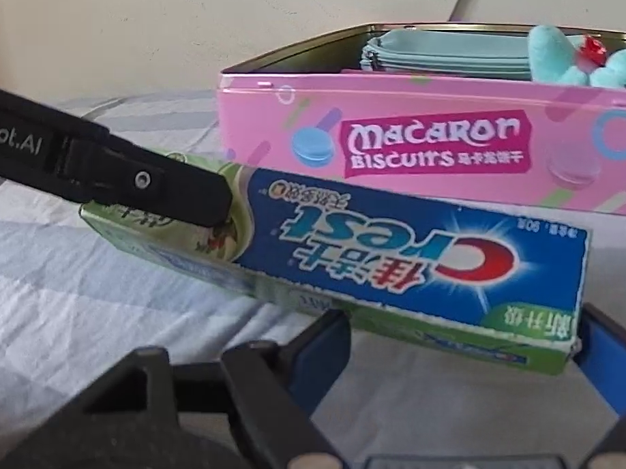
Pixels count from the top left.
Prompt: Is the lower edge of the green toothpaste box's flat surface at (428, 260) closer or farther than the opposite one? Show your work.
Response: Normal (right, down, forward): x=-0.25, y=-0.63, z=-0.74
Result: Closer.

